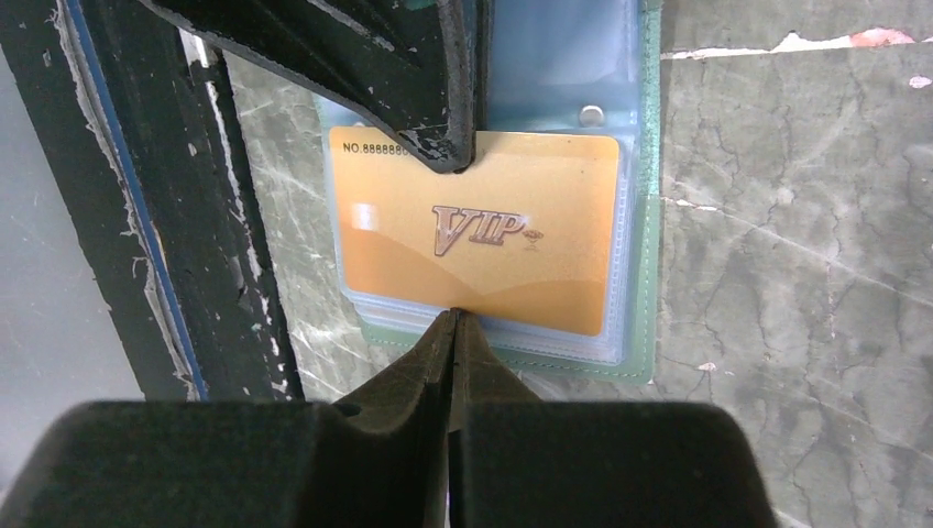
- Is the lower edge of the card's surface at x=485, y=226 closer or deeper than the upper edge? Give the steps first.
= Normal (right, down, forward): (-0.33, 0.38, -0.86)
Result: Deeper
